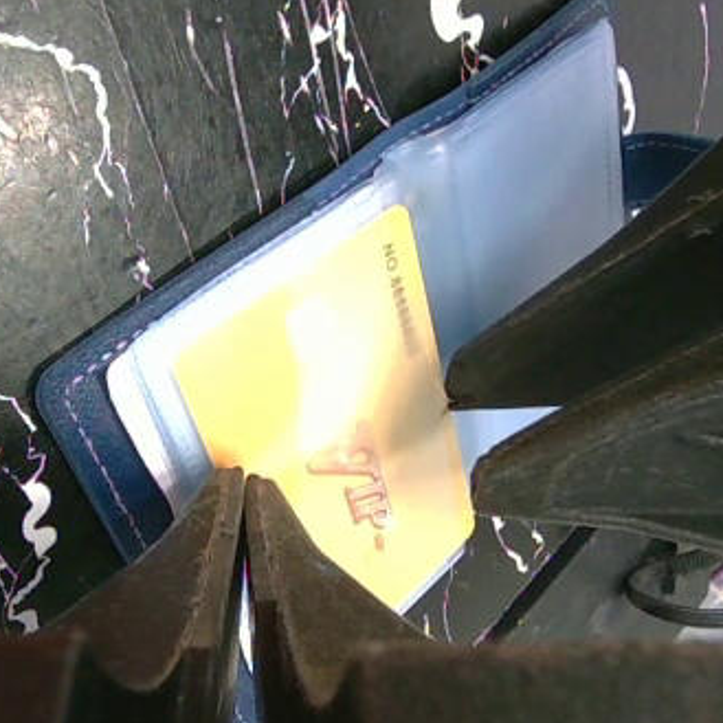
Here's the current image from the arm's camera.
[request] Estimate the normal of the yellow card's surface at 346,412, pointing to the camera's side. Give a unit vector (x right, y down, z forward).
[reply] x=0.68, y=0.25, z=-0.69
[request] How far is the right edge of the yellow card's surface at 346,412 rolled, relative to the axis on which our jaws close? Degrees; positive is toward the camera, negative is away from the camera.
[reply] -36
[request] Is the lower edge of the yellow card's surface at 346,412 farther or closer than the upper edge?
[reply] Farther.
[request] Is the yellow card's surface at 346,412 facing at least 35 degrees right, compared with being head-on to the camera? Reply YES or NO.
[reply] YES
